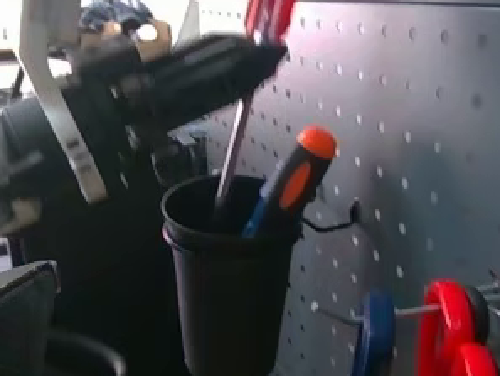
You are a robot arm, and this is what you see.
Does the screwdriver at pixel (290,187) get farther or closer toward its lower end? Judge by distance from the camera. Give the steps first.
Ends: lower (254,242); upper (328,131)
Axis, upper to lower (right, down, forward): (-0.53, 0.82, 0.22)
Result: Farther
